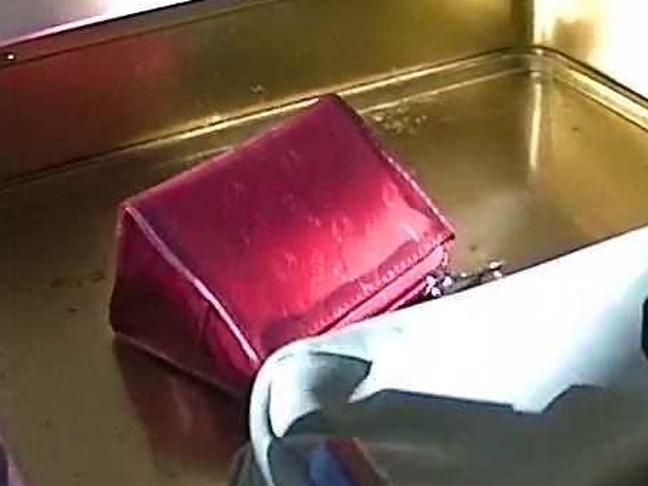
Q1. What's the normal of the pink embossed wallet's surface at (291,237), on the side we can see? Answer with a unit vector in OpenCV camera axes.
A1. [0.45, -0.50, -0.74]

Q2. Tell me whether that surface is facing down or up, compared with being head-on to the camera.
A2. up

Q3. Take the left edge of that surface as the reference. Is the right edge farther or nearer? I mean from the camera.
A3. farther

